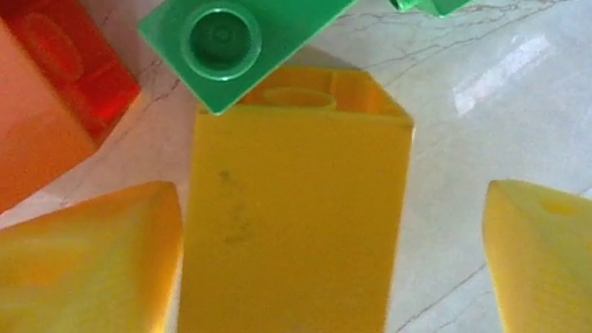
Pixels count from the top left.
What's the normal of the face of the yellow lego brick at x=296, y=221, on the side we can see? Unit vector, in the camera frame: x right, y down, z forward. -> x=0.09, y=0.38, z=-0.92
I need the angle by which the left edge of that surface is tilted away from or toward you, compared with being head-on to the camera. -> 6 degrees toward
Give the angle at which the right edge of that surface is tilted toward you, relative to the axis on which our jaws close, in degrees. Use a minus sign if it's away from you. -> -8
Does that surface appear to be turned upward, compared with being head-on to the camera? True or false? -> false
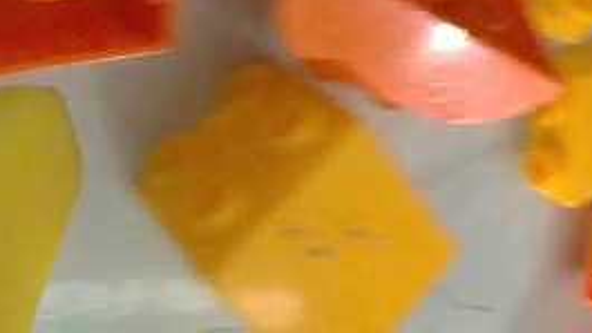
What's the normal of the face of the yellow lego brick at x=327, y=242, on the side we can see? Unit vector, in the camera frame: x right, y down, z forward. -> x=0.47, y=0.39, z=-0.79
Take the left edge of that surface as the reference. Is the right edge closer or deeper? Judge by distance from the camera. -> deeper
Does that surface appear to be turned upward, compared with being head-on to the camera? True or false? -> false
